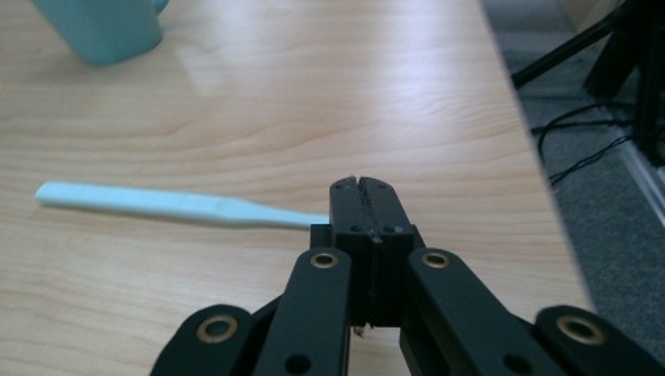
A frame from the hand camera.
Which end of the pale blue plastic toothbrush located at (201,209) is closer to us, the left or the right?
the right end
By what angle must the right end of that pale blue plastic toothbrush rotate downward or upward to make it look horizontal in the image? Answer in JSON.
{"turn": "up", "degrees": 6}
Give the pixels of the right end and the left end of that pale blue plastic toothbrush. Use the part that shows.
(328,224) and (35,191)
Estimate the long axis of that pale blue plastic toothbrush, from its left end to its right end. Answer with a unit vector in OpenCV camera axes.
x=0.98, y=0.09, z=-0.15
